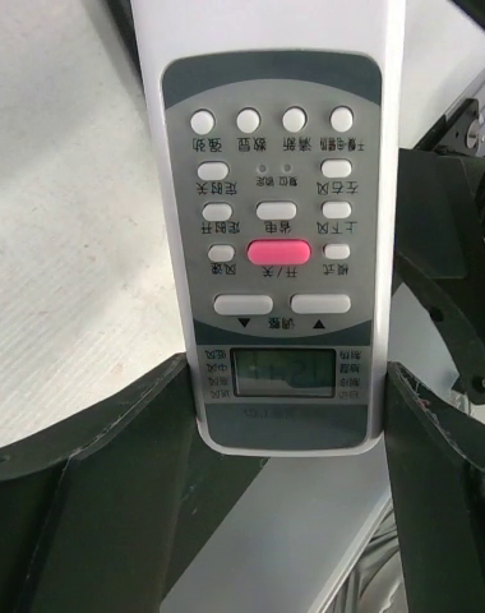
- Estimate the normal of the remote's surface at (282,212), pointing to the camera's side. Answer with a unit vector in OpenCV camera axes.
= [-0.16, 0.41, -0.90]
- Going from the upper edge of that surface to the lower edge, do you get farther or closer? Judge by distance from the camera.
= Farther.
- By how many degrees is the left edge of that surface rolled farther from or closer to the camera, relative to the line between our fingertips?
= Farther by 2 degrees.
